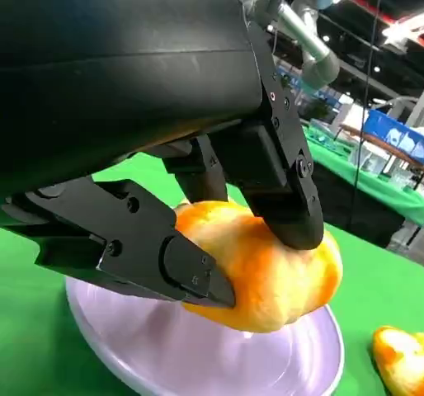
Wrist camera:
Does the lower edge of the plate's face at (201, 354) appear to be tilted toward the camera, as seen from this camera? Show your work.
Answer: Normal (right, down, forward): (0.39, -0.85, -0.35)
Result: yes
